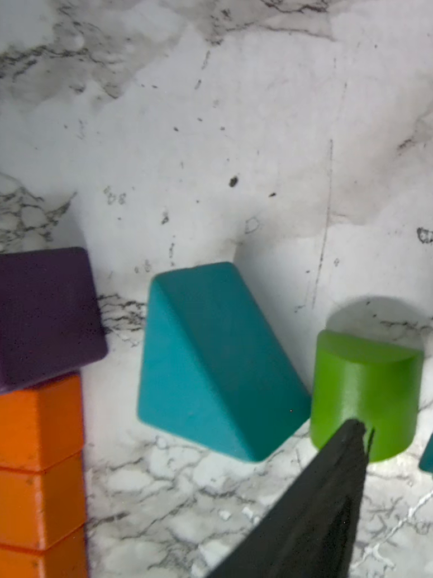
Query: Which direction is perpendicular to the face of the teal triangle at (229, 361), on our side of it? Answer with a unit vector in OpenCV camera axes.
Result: x=0.54, y=-0.48, z=-0.69
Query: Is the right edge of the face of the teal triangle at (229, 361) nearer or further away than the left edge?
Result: further away
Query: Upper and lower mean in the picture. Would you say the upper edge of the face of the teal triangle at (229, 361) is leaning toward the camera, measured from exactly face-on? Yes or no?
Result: no
